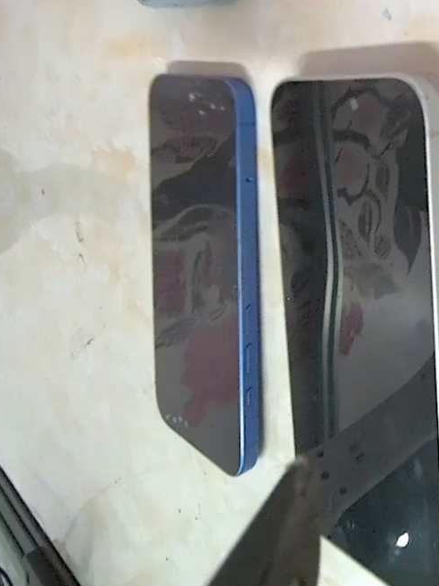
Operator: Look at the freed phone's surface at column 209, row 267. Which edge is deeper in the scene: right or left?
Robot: Left.
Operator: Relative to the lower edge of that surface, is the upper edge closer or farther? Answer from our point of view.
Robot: Closer.
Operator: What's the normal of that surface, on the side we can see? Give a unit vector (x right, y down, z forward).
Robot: x=-0.85, y=0.21, z=-0.48
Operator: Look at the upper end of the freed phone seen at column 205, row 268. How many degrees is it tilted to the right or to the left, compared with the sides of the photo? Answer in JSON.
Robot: {"direction": "left", "degrees": 1}
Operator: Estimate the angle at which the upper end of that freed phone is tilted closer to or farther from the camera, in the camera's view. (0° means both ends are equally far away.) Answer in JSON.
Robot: {"direction": "closer", "degrees": 18}
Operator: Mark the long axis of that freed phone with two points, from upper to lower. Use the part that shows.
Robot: column 201, row 73 and column 209, row 481
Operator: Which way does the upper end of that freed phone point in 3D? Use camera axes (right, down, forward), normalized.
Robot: x=-0.05, y=-0.95, z=-0.32
